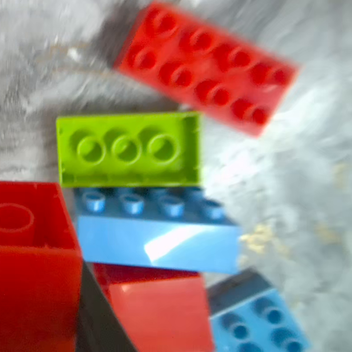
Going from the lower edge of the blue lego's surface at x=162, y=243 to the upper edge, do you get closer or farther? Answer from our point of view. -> closer
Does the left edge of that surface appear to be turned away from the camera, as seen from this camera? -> nope
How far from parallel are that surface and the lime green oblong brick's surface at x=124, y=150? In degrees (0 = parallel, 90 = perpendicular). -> 2 degrees
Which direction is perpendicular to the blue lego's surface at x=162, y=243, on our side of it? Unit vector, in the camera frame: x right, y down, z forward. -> x=0.32, y=0.31, z=-0.89
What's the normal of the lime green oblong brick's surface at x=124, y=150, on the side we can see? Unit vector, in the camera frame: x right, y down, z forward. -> x=0.32, y=0.27, z=-0.91
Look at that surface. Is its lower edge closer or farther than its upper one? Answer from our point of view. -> farther
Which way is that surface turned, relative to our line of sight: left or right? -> right
